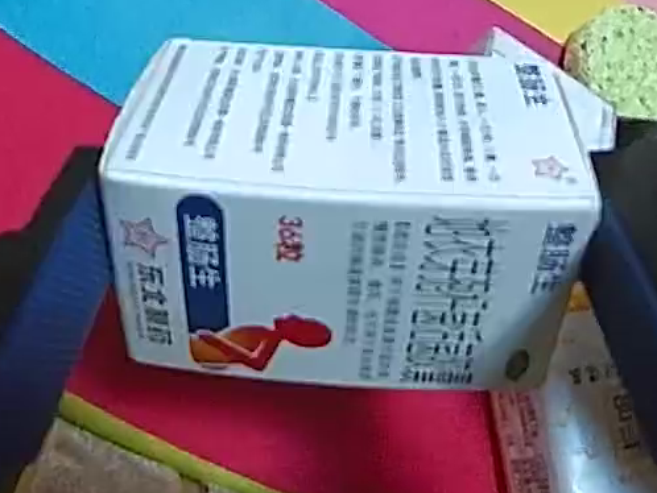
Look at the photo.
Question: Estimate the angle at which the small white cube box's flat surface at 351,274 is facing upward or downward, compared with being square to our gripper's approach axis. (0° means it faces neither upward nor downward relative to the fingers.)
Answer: 5 degrees down.

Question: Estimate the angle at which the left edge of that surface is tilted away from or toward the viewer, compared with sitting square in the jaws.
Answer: 3 degrees away.

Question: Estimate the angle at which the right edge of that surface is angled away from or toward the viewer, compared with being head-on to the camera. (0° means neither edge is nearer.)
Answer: 3 degrees toward.

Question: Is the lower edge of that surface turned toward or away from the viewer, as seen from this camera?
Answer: Away.

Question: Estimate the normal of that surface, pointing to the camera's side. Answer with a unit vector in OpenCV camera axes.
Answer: x=-0.06, y=0.66, z=-0.75

